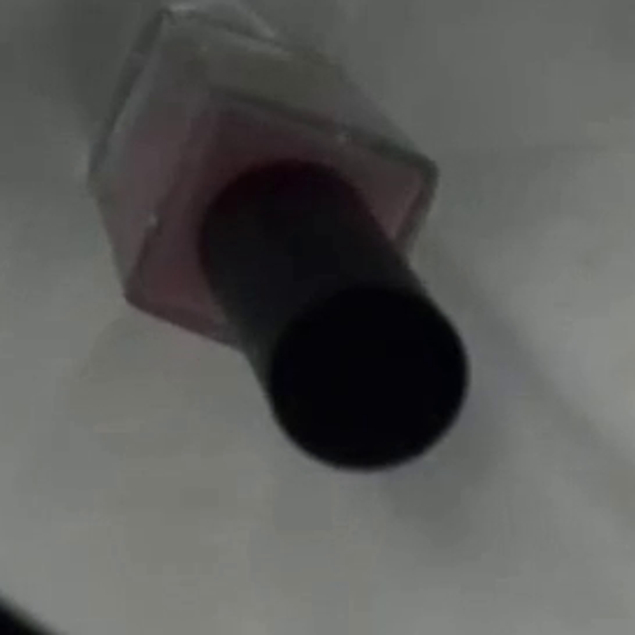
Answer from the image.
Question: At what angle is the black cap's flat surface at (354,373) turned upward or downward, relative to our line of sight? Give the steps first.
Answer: Normal (right, down, forward): [0.15, 0.31, -0.94]
Result: 20 degrees down

